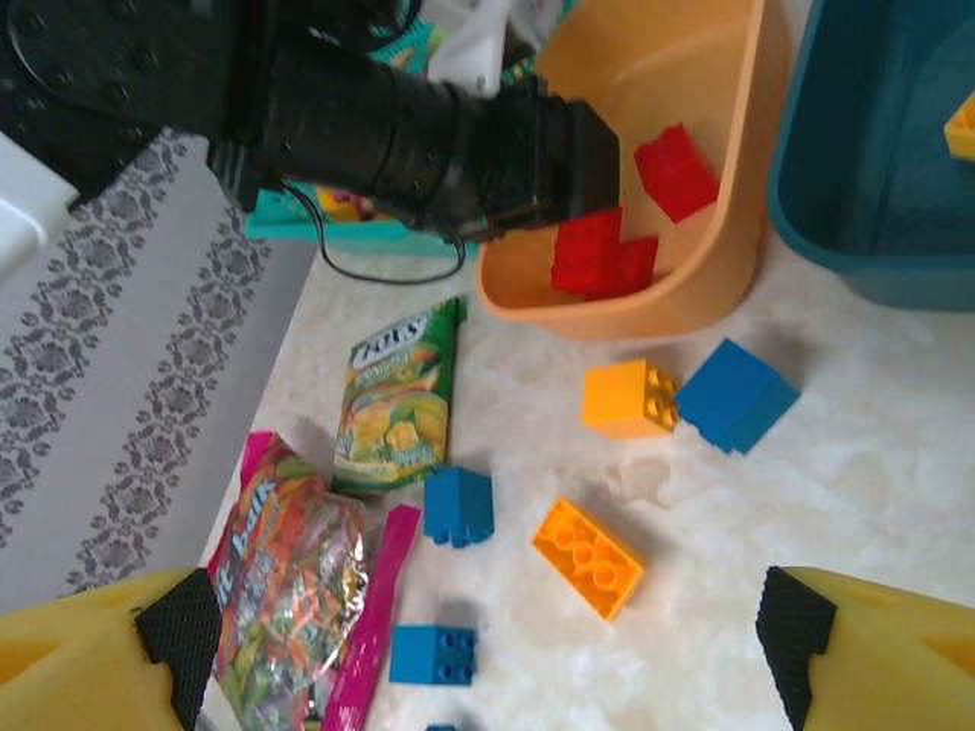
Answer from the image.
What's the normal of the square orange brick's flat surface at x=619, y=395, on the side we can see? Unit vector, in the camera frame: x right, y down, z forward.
[-0.68, -0.37, -0.63]
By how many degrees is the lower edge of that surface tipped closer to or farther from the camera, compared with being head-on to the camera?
Closer to the camera by 23°.
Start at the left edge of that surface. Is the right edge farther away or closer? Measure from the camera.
Closer.
